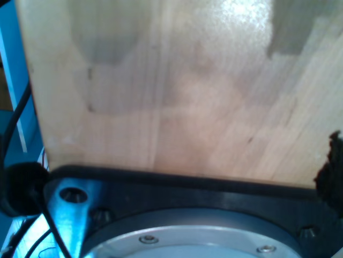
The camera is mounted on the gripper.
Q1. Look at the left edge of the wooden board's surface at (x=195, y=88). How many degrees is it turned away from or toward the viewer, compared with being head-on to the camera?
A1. Toward by 3°

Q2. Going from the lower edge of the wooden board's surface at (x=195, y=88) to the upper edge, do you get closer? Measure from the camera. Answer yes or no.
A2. Yes

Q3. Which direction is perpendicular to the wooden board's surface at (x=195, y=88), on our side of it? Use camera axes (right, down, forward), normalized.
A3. x=-0.01, y=0.67, z=-0.74

